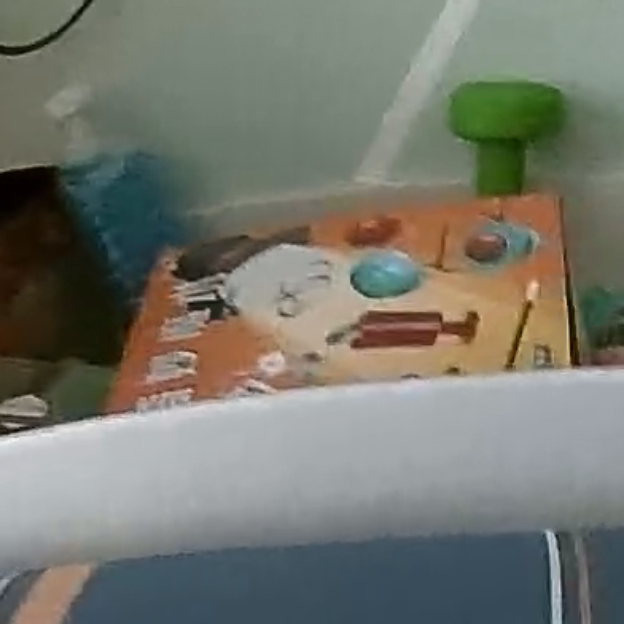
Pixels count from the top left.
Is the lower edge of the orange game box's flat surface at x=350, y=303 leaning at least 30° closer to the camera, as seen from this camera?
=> Yes.
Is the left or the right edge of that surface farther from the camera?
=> Left.
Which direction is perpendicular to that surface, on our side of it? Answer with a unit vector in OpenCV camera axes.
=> (-0.23, -0.77, -0.60)
